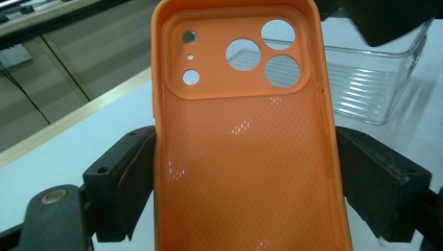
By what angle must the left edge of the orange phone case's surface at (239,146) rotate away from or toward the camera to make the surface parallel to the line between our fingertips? 0 degrees
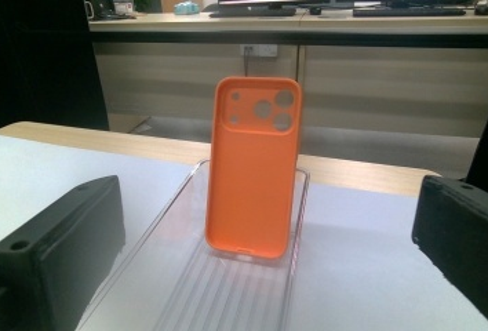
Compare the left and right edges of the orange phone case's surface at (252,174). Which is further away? Left
